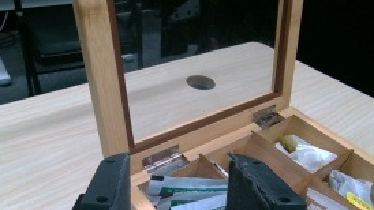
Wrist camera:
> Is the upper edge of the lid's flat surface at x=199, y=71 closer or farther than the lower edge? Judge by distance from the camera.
closer
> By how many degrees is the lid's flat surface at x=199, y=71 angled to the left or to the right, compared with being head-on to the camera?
43 degrees right
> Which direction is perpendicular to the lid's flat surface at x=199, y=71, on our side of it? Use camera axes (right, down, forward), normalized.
[0.65, 0.21, -0.73]
